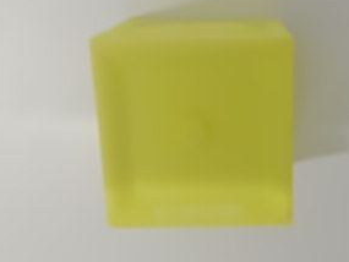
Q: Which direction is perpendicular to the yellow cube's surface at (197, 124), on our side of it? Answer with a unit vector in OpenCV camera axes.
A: (-0.02, 0.26, -0.97)
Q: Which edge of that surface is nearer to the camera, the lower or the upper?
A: The upper edge.
